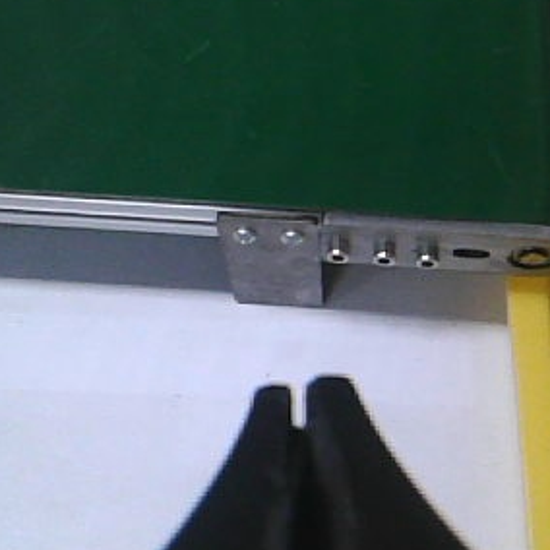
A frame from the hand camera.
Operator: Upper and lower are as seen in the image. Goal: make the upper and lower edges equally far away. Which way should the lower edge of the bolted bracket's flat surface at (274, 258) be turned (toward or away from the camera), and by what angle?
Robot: Turn it toward the camera by 64 deg
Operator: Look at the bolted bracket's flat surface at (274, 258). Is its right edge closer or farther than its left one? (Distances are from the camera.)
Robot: Closer
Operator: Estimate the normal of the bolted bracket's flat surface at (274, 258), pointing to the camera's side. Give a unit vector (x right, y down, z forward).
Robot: (-0.11, 0.90, -0.42)
